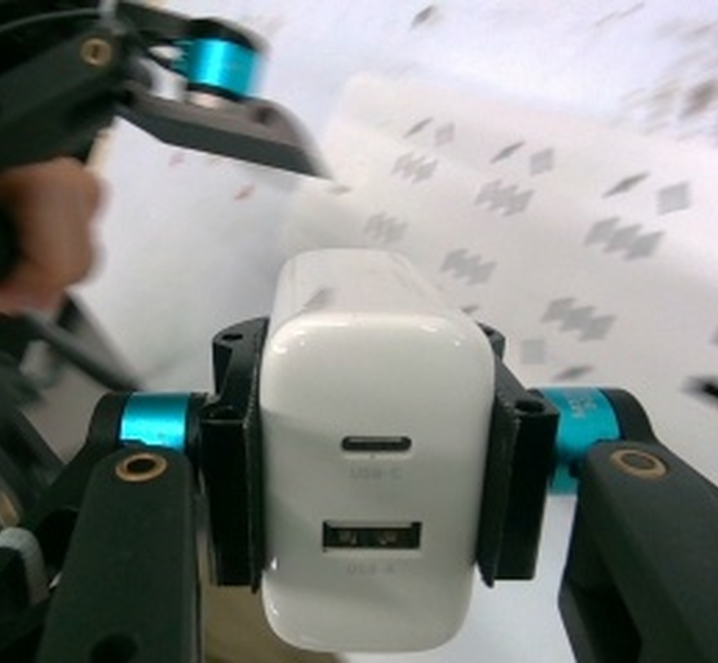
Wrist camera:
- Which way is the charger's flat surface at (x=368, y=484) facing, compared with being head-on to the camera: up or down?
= Down.
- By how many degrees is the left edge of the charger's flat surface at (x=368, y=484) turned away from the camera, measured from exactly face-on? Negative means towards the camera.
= -6
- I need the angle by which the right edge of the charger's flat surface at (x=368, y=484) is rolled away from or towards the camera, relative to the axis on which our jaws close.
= 2° towards.
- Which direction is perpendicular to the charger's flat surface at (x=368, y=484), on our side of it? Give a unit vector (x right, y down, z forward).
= [0.08, 0.26, -0.96]
